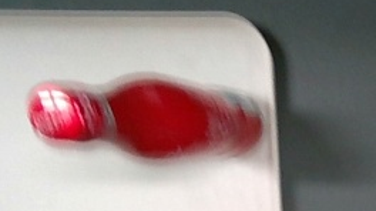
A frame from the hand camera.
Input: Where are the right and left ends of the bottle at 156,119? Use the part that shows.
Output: 262,128 and 28,108
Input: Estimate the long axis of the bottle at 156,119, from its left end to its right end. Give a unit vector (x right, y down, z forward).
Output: [0.57, 0.05, 0.82]
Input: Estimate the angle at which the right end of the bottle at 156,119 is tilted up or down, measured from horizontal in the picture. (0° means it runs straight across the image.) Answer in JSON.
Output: {"direction": "down", "degrees": 5}
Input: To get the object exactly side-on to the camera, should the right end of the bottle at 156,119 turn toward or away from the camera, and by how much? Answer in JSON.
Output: {"turn": "toward", "degrees": 54}
